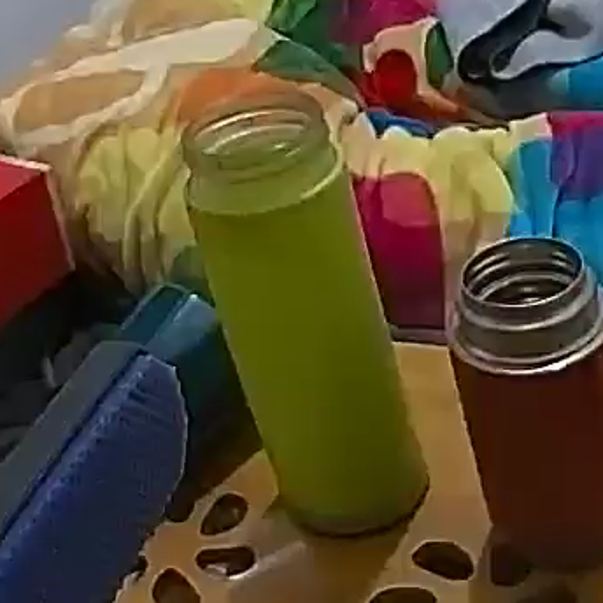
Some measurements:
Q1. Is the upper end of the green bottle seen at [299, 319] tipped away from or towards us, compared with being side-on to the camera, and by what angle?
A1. 33° towards us.

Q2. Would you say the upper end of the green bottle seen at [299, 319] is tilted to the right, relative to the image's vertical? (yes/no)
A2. No.

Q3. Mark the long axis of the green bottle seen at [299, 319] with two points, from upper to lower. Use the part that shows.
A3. [248, 100] and [361, 535]

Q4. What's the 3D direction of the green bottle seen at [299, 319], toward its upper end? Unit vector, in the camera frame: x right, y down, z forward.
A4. [-0.20, -0.83, -0.52]

